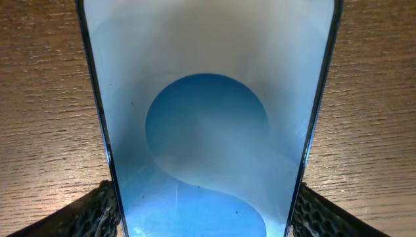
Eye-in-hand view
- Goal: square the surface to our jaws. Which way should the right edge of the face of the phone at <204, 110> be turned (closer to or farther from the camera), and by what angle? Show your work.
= Normal (right, down, forward): x=0.00, y=0.36, z=-0.93
Line between the fingertips: x=1.00, y=0.01, z=-0.01
Result: turn it closer to the camera by 1°
